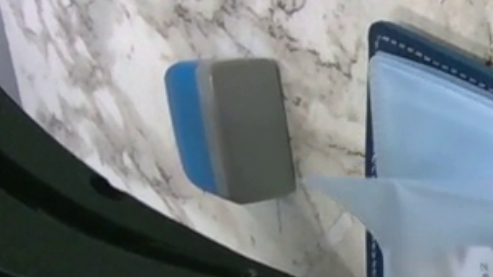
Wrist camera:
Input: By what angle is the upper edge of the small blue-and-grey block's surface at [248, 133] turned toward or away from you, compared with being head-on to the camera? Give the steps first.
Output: Normal (right, down, forward): x=0.37, y=0.07, z=-0.93
Result: Toward by 4 deg
